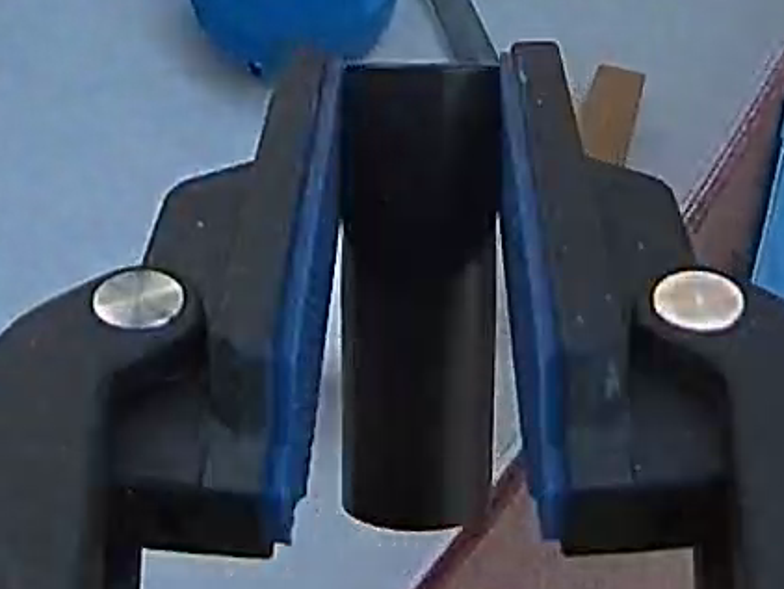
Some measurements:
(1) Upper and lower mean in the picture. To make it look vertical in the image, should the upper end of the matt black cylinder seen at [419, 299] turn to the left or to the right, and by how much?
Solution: Turn it right by 2°
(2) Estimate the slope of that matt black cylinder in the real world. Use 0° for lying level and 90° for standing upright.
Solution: 24°
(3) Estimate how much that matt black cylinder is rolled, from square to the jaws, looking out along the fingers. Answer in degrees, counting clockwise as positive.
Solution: -2
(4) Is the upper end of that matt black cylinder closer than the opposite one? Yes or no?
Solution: Yes
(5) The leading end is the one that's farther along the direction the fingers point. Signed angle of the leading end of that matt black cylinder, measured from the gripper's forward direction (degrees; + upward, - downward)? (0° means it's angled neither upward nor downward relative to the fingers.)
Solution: 64
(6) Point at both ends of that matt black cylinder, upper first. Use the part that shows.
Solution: [412, 65] and [427, 530]
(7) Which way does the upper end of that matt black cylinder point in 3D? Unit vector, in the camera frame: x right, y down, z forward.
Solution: [-0.03, -0.97, -0.25]
